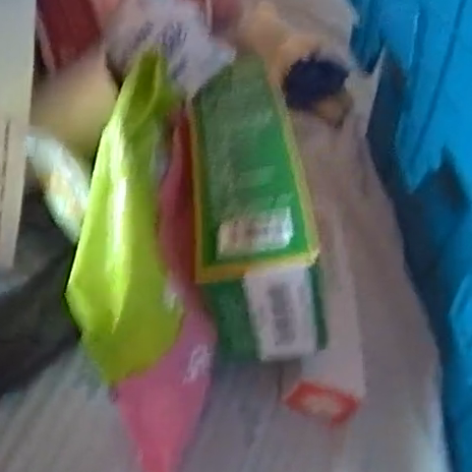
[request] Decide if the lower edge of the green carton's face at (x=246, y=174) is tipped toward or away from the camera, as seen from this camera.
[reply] toward
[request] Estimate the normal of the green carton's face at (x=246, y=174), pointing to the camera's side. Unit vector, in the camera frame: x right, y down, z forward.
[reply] (-0.17, -0.72, -0.68)
